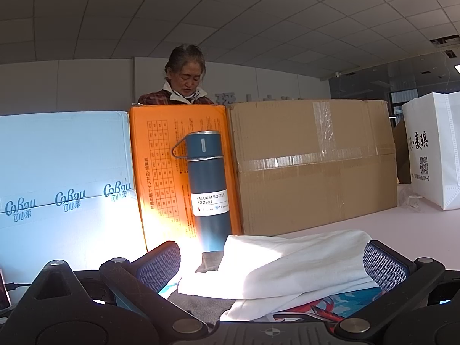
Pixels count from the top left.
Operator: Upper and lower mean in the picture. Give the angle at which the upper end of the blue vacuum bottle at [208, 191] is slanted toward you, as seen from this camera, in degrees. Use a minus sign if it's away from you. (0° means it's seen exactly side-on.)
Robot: 7
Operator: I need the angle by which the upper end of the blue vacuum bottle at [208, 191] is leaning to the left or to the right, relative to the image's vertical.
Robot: 7 deg left
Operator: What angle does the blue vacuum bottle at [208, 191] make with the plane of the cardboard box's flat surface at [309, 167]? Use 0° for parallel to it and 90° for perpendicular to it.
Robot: 1 deg
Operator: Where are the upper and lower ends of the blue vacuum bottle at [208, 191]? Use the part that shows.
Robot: [201, 131] and [217, 251]
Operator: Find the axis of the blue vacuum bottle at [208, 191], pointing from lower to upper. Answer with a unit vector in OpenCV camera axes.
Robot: x=-0.12, y=-0.99, z=-0.06
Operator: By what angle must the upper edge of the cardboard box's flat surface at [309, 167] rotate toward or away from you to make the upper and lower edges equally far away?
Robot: 0 deg
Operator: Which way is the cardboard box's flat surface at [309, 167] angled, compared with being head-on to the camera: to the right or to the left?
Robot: Right
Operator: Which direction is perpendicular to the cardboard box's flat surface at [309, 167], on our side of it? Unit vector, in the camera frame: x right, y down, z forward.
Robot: x=0.20, y=0.02, z=-0.98
